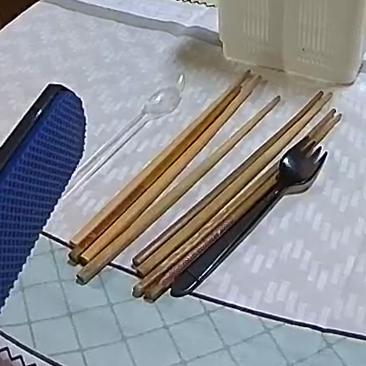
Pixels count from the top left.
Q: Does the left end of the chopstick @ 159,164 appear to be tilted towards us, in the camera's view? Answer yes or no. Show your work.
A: Ends: left 66,252; right 251,73
Axis, right to left (right, down, forward): [-0.58, 0.63, -0.53]
Result: yes
